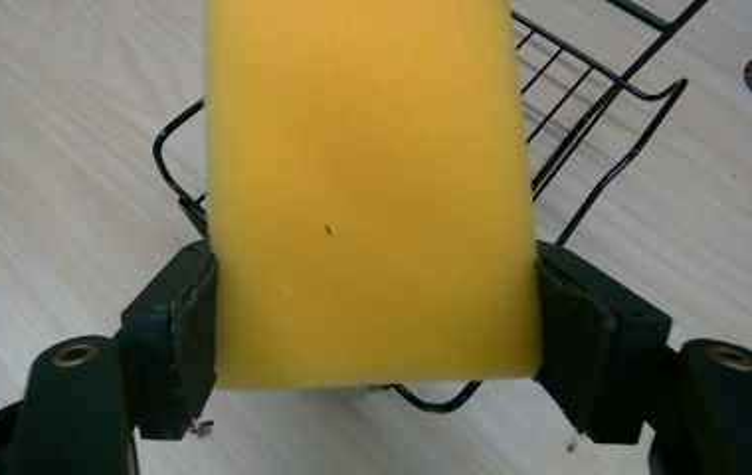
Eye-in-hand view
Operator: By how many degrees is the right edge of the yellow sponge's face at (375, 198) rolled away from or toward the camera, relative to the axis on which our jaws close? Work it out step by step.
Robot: Normal (right, down, forward): [0.09, -0.07, -0.99]
Line between the fingertips: [0.99, 0.01, 0.11]
Result: 1 degree toward
